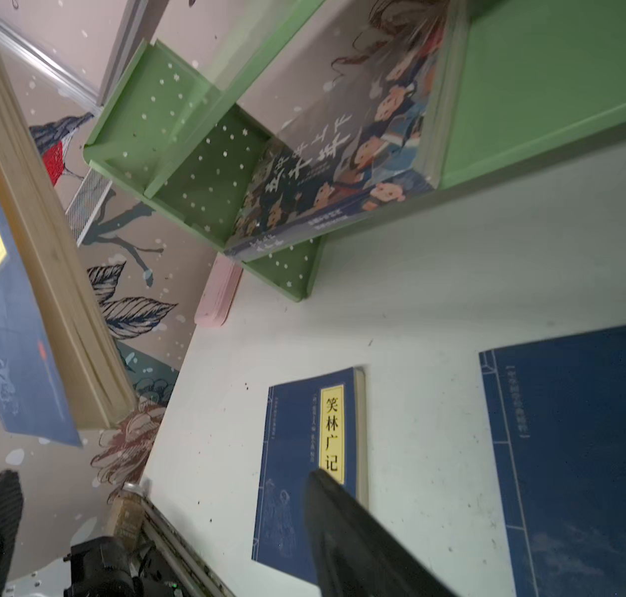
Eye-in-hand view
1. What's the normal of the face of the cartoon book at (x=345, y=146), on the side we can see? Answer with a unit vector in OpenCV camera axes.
[-0.65, -0.46, -0.61]
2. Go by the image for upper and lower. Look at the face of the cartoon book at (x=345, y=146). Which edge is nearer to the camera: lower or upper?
The lower edge.
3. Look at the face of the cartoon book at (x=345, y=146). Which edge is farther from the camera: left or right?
The left edge.
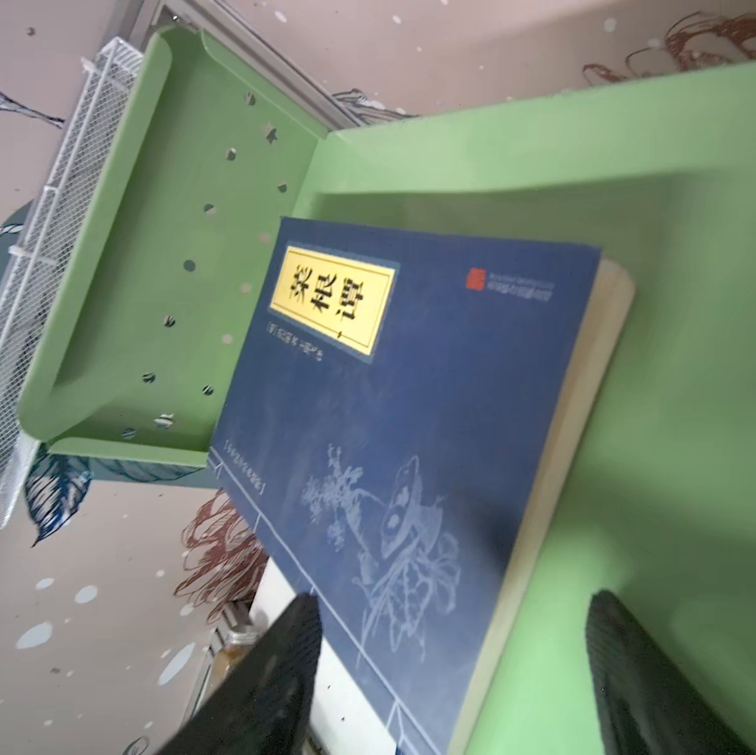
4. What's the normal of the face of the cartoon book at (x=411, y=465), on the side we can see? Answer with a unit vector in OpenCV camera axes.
[-0.76, -0.18, -0.63]
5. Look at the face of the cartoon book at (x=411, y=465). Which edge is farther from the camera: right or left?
The left edge.
